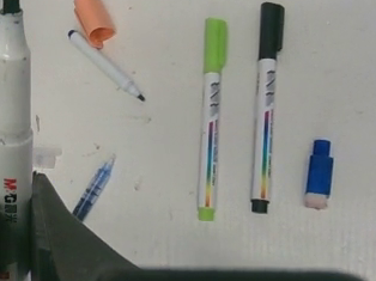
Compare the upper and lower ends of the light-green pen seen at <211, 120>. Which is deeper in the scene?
The upper end.
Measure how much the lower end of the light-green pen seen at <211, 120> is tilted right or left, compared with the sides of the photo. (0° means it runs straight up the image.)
Left by 3°.
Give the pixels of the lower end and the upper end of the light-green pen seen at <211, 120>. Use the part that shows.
<206, 221> and <215, 18>
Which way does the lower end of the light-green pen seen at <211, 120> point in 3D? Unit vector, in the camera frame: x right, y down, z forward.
x=-0.06, y=0.97, z=-0.24
